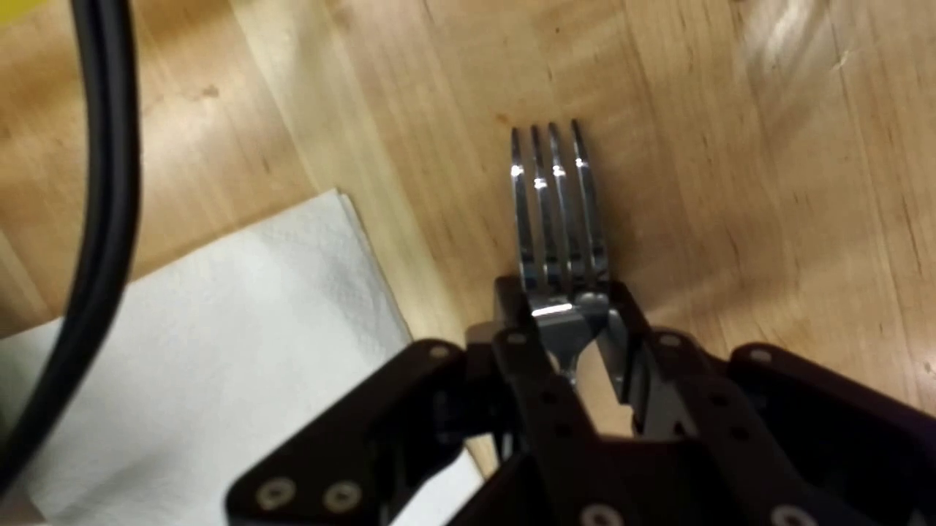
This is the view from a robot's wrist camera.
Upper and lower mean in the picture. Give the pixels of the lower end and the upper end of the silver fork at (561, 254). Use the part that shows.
(575, 385) and (548, 123)
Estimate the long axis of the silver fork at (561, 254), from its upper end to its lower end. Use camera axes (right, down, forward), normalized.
x=0.09, y=0.99, z=-0.09
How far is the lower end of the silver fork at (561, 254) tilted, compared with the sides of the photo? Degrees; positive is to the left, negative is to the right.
-6
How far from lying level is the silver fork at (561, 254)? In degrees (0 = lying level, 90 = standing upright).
19°
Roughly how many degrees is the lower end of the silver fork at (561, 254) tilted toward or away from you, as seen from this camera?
6° toward
